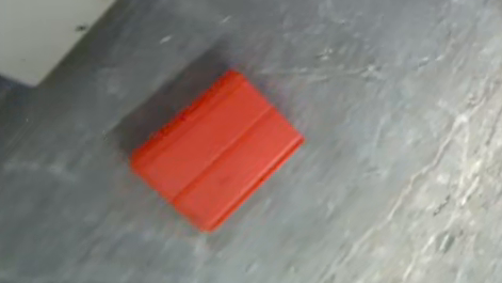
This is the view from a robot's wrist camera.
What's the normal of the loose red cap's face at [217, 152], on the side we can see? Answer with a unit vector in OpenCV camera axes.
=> [0.18, 0.22, -0.96]
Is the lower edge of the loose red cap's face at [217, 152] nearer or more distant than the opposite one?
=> More distant.
